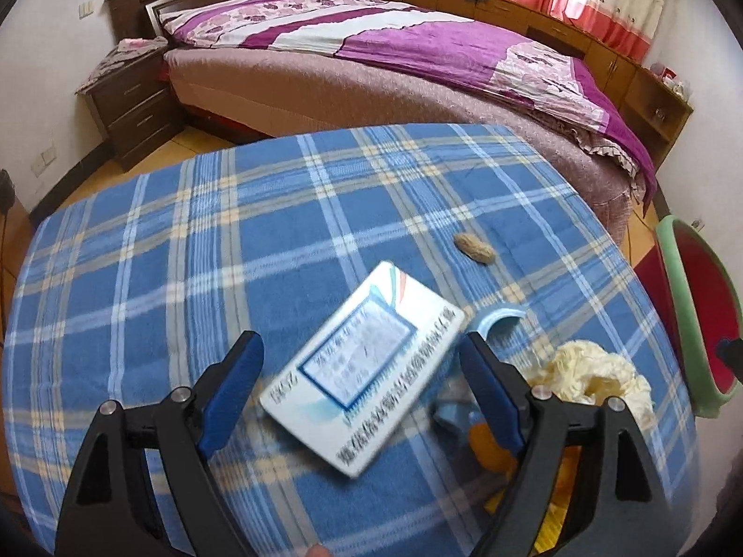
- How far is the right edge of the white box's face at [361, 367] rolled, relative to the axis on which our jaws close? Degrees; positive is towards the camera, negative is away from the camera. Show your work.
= Normal (right, down, forward): (0.11, -0.50, -0.86)
Line between the fingertips: (1.00, 0.00, 0.04)
Result: -4
